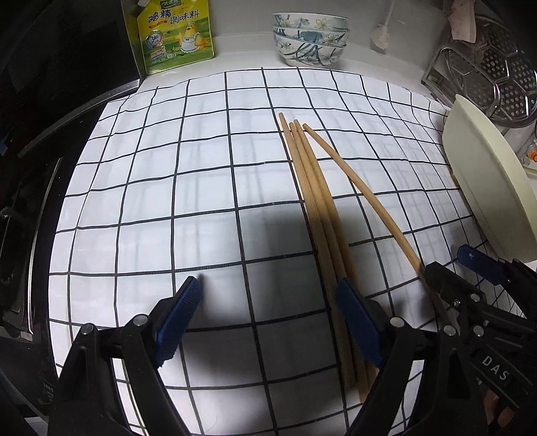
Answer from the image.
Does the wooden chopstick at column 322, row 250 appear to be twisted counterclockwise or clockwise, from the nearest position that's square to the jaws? Counterclockwise
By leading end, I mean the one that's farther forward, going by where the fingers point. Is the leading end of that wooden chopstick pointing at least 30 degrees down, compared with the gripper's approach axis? Nope
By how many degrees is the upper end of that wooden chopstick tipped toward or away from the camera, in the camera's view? 21 degrees away
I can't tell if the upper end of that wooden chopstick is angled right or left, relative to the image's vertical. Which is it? Left
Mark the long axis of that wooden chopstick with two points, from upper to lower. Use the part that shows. column 280, row 113 and column 348, row 389
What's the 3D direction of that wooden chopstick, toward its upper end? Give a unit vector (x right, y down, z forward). x=-0.17, y=-0.90, z=0.41
